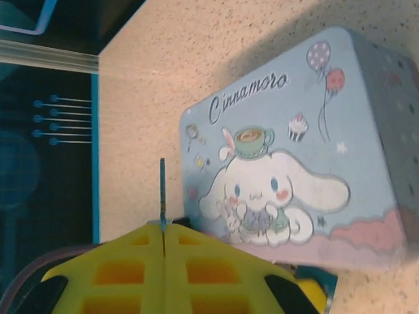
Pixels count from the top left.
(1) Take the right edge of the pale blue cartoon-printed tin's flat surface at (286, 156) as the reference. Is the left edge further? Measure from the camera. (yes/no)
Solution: Yes
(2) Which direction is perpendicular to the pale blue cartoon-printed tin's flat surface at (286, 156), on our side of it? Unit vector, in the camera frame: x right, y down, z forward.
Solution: (-0.79, -0.03, -0.62)
